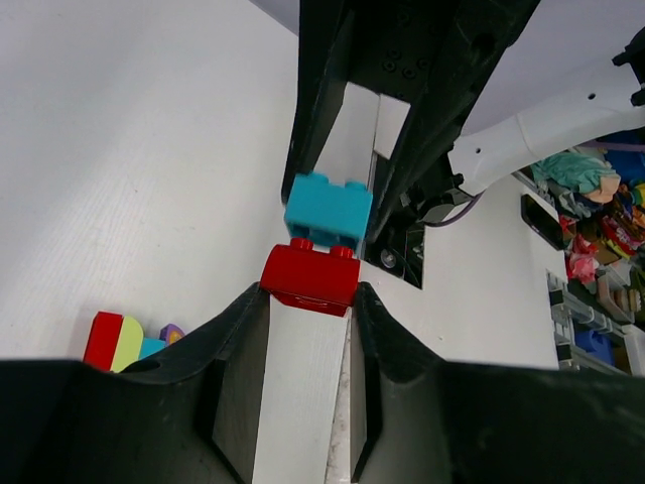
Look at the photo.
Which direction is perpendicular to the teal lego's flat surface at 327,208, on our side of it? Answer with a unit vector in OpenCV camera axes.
[-0.04, -0.35, -0.94]
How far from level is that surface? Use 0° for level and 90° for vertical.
36 deg.
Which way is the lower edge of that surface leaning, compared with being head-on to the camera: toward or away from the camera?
Toward.
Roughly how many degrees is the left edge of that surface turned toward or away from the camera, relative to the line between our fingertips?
Away by 3 deg.
